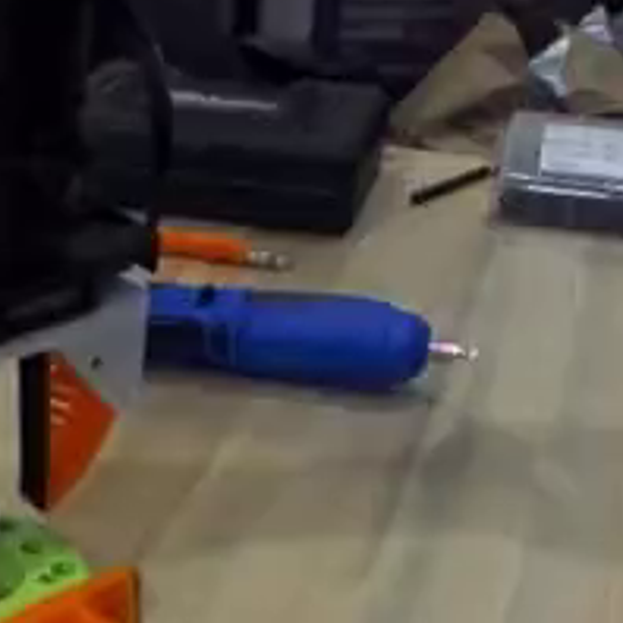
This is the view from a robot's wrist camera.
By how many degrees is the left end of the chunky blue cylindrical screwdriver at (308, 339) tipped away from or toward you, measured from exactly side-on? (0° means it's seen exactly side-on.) 4° away from me.
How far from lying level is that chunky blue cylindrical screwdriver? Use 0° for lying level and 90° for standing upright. 1°.
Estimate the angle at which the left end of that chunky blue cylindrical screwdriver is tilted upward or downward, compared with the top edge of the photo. 6° upward.
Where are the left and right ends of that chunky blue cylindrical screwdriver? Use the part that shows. (148, 322) and (473, 356)
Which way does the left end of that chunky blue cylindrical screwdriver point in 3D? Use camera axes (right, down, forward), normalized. (-0.99, -0.12, 0.07)
